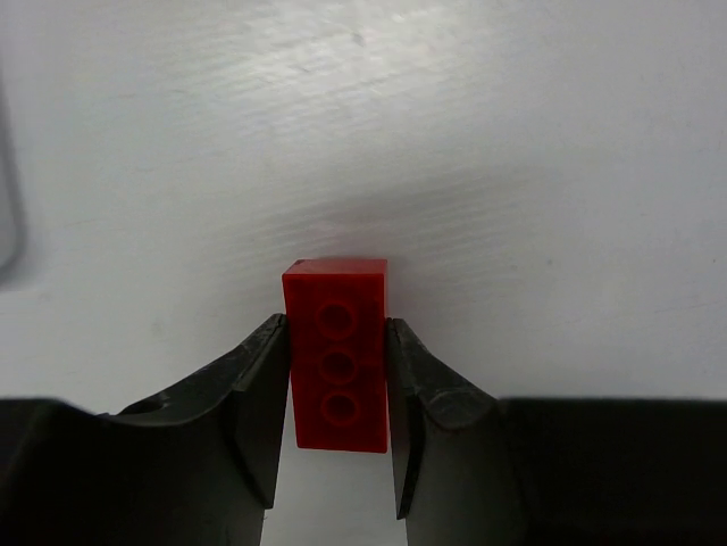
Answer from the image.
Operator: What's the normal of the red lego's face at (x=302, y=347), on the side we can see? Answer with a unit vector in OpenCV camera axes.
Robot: x=-0.07, y=0.27, z=-0.96
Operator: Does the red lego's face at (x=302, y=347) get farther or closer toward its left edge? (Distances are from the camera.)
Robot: farther
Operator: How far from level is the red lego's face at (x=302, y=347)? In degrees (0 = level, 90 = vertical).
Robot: 3°
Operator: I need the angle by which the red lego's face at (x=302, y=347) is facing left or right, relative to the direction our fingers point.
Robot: 6° left
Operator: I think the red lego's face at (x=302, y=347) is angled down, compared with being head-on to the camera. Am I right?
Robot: yes
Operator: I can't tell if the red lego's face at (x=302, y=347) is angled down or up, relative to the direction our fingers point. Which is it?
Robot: up
